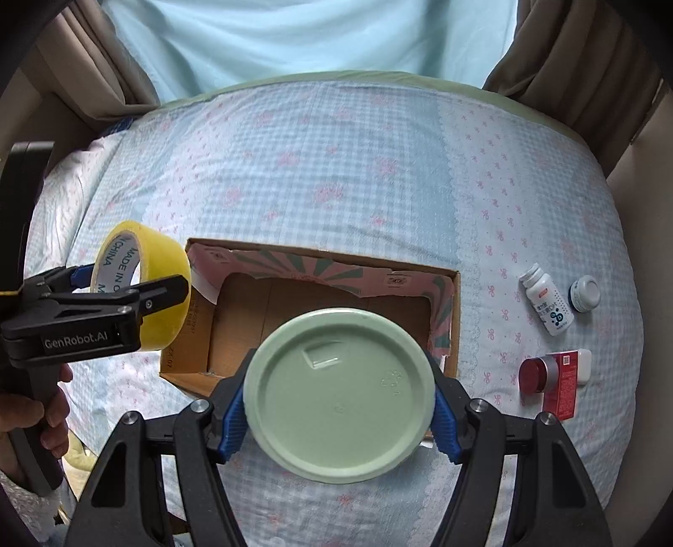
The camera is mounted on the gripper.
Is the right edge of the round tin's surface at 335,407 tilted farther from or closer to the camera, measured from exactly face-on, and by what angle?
0 deg
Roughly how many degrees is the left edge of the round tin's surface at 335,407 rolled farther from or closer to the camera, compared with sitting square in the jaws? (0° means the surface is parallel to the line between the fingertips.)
closer to the camera by 1 deg
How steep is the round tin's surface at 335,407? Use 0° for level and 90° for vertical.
7 deg
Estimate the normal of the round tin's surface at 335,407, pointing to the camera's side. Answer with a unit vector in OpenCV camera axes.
(0.01, -0.25, -0.97)
